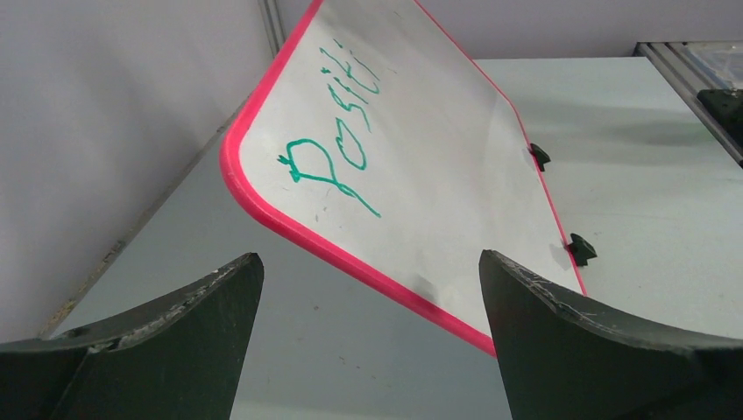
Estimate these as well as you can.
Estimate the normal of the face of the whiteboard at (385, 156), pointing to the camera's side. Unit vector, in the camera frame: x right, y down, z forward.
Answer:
x=0.66, y=-0.50, z=-0.56
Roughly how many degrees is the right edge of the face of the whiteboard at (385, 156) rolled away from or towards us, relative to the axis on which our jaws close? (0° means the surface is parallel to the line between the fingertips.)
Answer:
Away by 42°.
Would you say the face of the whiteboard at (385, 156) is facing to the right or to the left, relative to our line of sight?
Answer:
Right.
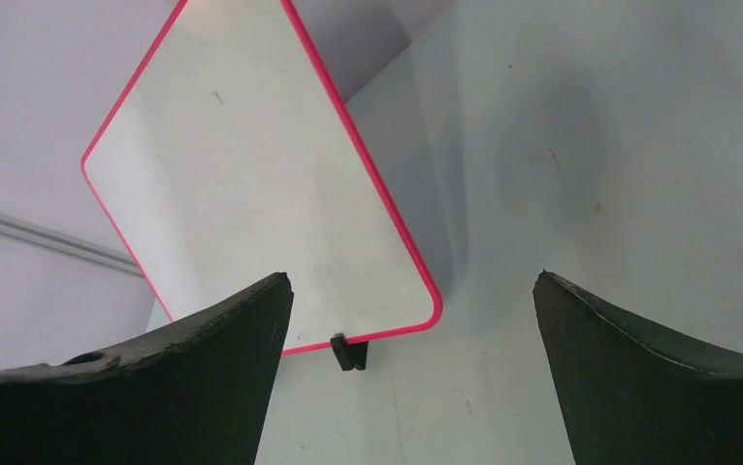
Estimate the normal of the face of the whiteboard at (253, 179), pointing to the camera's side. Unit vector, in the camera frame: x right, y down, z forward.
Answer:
x=-0.58, y=0.39, z=-0.72
